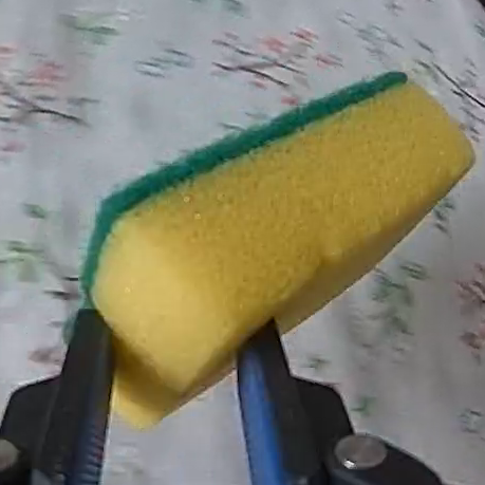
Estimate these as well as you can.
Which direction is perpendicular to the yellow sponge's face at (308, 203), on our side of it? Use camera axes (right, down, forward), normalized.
(0.27, -0.43, -0.86)
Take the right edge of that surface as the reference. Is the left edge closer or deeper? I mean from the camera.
closer
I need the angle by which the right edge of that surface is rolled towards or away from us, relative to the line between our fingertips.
away from us by 10°
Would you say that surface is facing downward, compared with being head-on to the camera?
no
